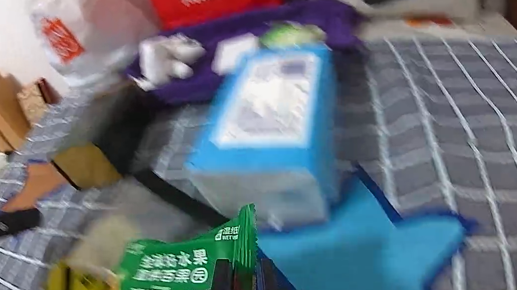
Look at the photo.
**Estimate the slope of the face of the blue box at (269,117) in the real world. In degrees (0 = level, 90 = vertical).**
3°

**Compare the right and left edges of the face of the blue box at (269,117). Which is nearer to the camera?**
right

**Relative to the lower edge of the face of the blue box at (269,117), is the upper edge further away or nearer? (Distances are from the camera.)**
further away

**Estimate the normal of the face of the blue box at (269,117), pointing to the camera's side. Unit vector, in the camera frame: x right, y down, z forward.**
(-0.27, -0.69, -0.67)

